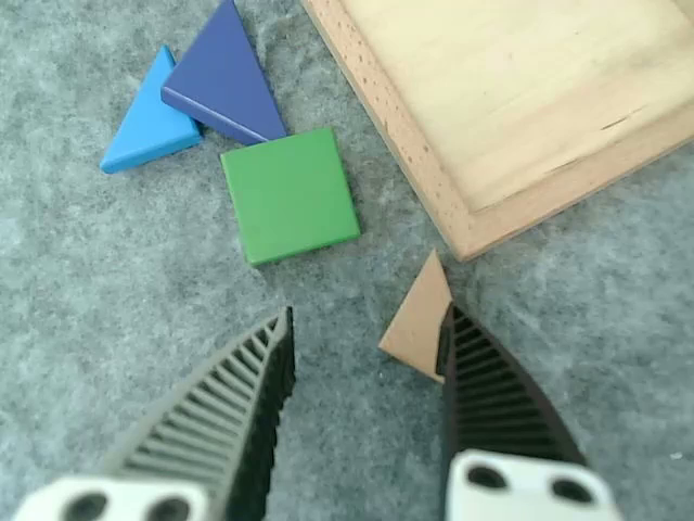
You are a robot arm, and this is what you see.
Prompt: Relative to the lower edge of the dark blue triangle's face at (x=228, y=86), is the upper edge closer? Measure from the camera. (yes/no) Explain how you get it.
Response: Normal (right, down, forward): [0.08, -0.17, -0.98]
Result: no

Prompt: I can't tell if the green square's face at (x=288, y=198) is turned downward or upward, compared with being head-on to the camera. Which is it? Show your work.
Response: Normal (right, down, forward): [0.04, -0.09, -1.00]
Result: upward

